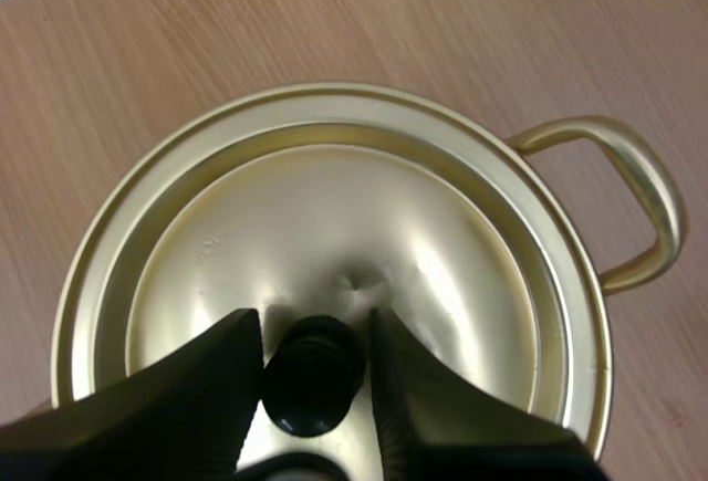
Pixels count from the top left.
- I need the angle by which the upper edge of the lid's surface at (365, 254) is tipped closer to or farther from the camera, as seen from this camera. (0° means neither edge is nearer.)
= Closer to the camera by 3 degrees
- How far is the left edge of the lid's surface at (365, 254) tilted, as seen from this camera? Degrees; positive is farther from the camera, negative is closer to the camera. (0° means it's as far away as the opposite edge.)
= 3
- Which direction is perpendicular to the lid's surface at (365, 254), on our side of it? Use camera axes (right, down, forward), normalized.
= (-0.08, 0.03, -1.00)
